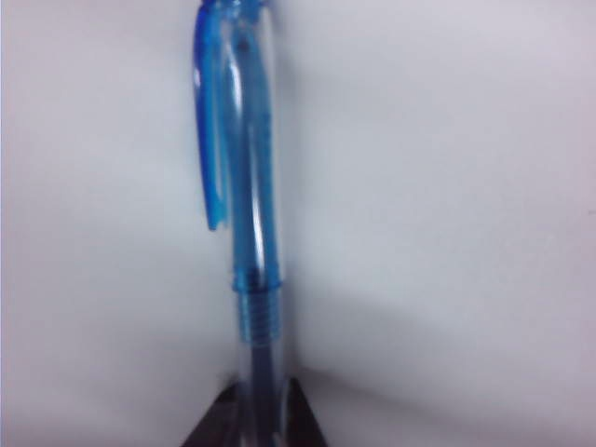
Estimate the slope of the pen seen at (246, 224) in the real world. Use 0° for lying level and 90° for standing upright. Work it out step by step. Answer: Ends: lower (271, 446); upper (220, 0)
Axis, upper to lower (right, down, forward): (0.08, 0.96, 0.25)
Up: (-0.06, 0.19, -0.98)
Result: 4°.
